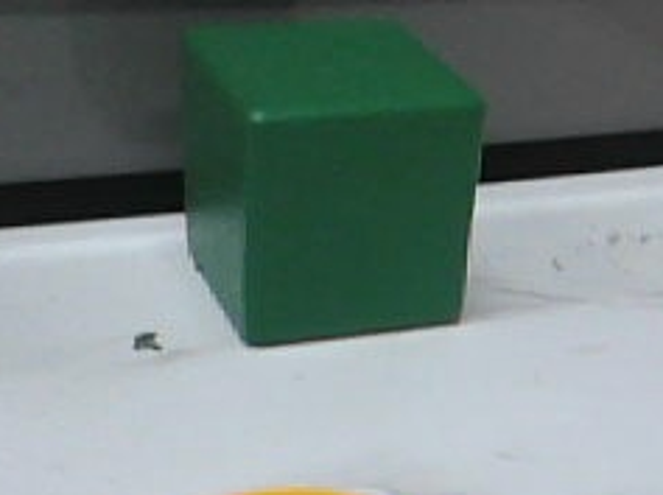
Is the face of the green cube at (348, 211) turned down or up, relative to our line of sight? down
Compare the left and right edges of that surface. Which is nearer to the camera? left
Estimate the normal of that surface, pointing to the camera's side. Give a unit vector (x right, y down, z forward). (0.29, 0.42, -0.86)
